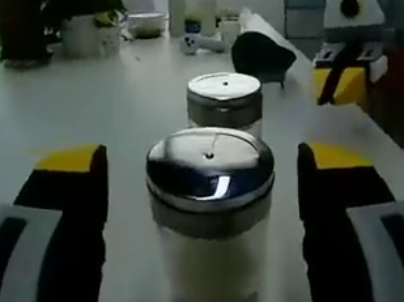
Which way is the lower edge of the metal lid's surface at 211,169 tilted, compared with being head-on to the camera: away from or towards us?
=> towards us
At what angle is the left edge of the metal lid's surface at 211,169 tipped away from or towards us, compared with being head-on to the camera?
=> away from us by 5°
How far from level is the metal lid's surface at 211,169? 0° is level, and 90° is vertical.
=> 7°
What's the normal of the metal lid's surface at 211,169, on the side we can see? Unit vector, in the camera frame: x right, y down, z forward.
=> [-0.07, -0.76, -0.64]
